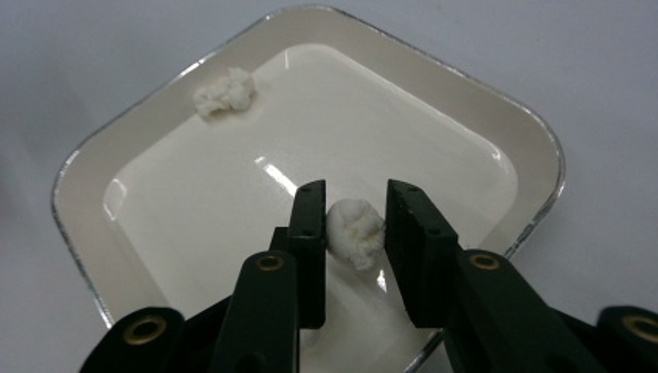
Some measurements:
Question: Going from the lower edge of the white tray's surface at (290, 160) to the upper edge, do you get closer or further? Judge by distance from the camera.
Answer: Further

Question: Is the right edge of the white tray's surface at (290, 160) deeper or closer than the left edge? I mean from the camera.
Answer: Closer

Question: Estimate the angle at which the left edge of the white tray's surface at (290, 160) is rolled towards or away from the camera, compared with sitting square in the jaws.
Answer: Away from the camera by 9°

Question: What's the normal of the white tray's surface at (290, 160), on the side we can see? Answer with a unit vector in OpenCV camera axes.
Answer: x=-0.14, y=-0.49, z=-0.86

